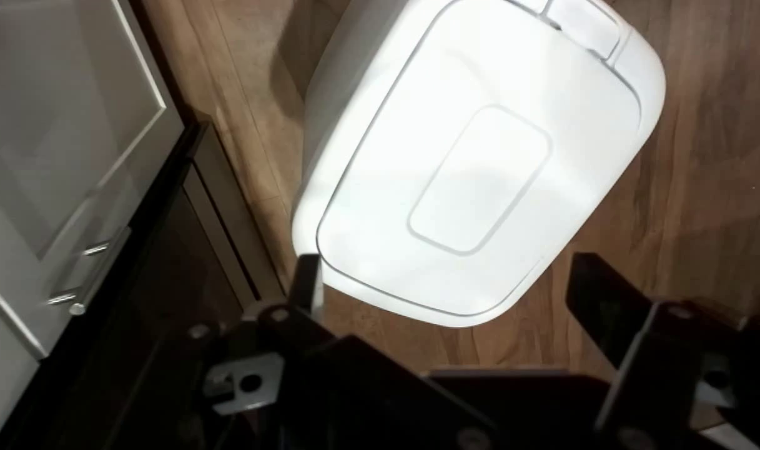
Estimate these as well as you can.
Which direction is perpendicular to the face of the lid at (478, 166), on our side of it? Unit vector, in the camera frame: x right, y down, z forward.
[0.15, 0.48, -0.86]
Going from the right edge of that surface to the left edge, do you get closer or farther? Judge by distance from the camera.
Closer.
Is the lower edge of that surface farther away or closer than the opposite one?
Farther away.
